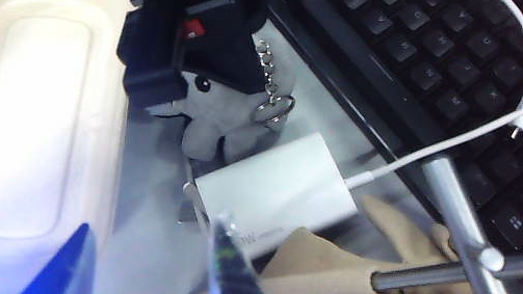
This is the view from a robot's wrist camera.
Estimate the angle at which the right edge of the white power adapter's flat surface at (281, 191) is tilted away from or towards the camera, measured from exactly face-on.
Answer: Away by 7 degrees
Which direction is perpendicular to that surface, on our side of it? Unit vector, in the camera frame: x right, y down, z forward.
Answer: [0.09, -0.20, -0.98]
